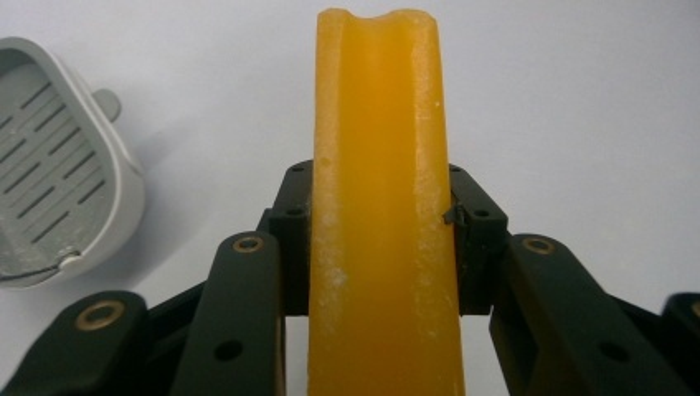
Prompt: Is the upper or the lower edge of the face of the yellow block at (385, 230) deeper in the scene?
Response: the upper edge

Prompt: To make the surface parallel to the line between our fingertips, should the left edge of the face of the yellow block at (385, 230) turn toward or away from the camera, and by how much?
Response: turn it away from the camera by 2°

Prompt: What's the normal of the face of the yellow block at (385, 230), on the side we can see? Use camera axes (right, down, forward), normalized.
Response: x=0.04, y=-0.26, z=-0.96

